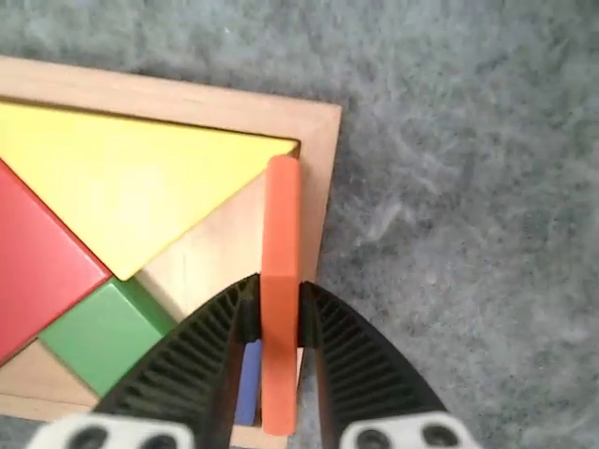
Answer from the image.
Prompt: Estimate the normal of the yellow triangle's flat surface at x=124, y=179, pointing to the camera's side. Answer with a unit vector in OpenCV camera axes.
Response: x=-0.03, y=0.31, z=-0.95

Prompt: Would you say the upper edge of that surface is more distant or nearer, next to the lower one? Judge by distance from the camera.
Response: Nearer

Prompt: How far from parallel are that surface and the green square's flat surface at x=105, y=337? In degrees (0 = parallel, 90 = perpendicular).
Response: 3°

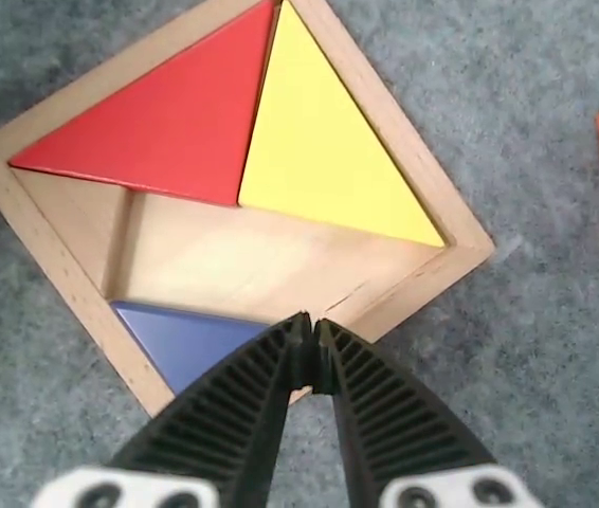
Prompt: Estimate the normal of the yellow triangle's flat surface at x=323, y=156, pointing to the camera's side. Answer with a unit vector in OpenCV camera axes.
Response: x=0.07, y=-0.04, z=-1.00

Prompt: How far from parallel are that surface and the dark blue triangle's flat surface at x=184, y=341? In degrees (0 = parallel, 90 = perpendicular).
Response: 3°

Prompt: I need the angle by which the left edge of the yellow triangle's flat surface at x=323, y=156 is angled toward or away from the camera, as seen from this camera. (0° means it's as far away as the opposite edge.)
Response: 7° toward the camera

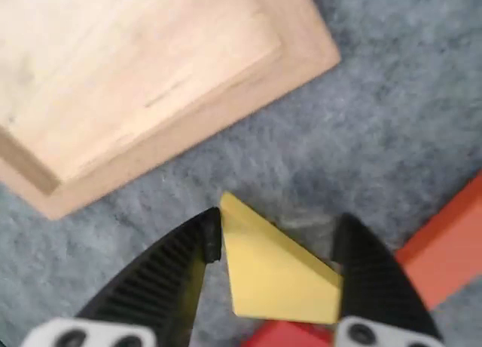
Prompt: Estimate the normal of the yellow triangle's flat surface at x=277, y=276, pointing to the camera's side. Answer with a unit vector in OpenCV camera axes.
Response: x=-0.12, y=0.54, z=-0.84

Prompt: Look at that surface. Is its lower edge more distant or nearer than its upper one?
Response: More distant

